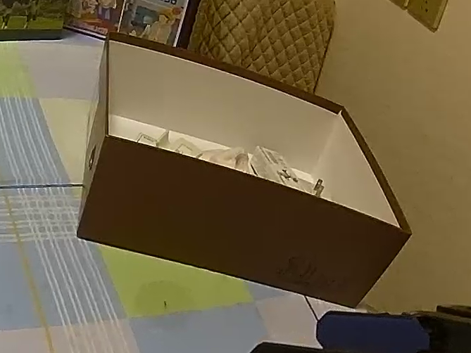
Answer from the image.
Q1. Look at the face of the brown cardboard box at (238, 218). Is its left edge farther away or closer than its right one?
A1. closer

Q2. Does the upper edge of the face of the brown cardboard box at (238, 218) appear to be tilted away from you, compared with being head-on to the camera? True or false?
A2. false

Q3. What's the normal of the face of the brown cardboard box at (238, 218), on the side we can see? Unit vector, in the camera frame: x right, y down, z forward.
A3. x=0.14, y=0.60, z=-0.78

